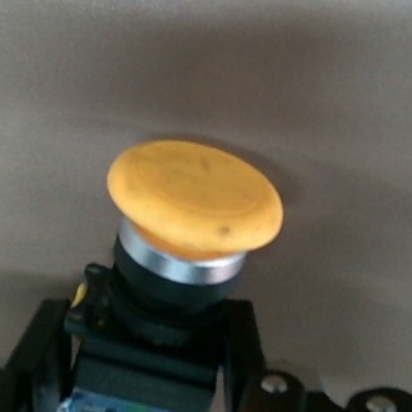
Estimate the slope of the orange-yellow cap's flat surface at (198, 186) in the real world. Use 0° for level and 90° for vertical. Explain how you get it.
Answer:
Normal (right, down, forward): (0.18, -0.76, -0.62)
Up: (-0.07, 0.34, -0.94)
Result: 72 degrees
